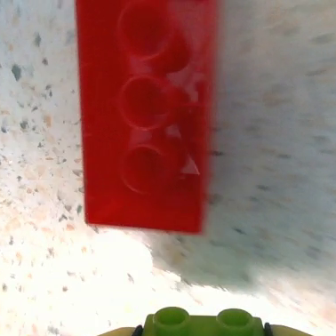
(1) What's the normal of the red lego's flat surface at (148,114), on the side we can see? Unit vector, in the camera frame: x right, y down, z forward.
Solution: (-0.19, 0.16, -0.97)
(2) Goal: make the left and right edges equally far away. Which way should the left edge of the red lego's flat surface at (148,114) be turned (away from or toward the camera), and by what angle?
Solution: turn it toward the camera by 14°
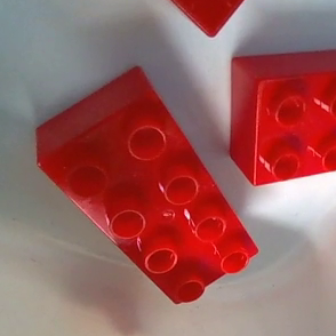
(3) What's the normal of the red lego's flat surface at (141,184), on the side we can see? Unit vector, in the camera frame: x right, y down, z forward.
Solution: (0.24, 0.44, -0.86)
